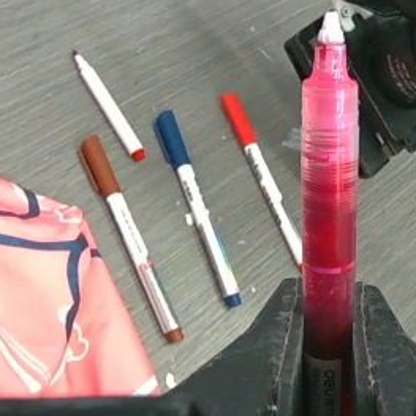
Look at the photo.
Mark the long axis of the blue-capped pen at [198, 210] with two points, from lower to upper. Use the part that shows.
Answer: [236, 305] and [160, 112]
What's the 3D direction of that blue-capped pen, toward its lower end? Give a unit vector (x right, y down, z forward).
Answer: (0.35, 0.90, -0.27)
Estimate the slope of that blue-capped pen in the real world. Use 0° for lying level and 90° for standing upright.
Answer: 0 degrees
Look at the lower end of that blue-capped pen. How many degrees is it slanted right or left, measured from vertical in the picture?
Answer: 22 degrees right
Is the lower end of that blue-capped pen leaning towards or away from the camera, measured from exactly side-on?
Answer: Towards the camera
